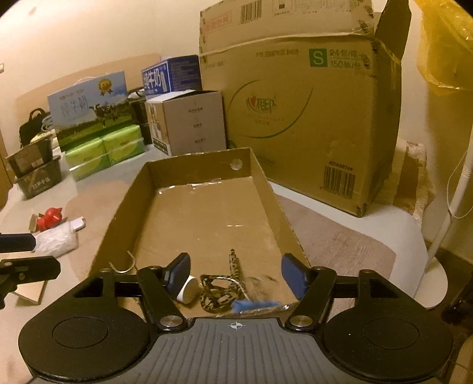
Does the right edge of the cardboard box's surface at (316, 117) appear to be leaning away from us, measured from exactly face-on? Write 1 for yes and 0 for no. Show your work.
Normal (right, down, forward): [-0.74, 0.39, -0.55]
Result: 0
